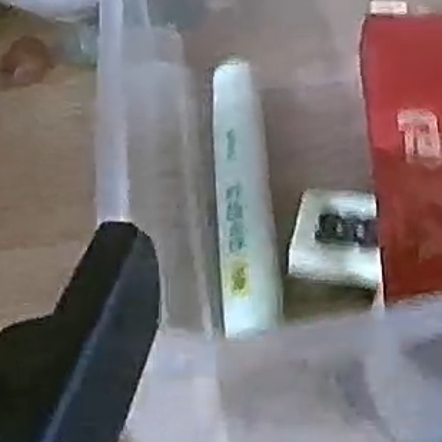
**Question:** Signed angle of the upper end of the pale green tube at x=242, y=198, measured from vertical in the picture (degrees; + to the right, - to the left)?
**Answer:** -4

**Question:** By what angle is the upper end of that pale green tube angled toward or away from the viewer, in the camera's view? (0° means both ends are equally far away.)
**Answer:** Away by 44 degrees.

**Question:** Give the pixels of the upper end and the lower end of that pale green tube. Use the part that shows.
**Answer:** x=232, y=59 and x=254, y=336

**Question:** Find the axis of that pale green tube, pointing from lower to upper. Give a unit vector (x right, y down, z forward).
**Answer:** x=-0.04, y=-0.75, z=0.66

